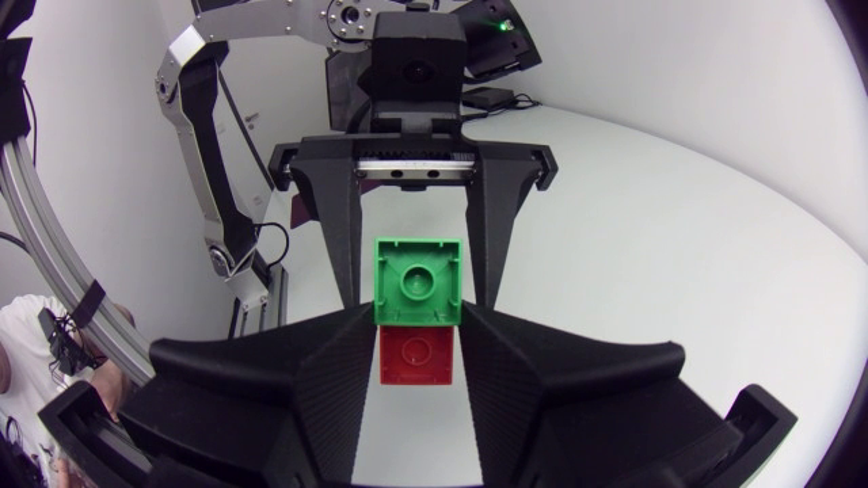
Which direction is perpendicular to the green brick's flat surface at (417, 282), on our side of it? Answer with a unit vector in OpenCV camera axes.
(0.16, -0.07, -0.99)
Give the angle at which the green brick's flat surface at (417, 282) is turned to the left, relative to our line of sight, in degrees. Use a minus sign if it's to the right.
-6
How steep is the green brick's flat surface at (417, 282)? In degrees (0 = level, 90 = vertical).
55 degrees
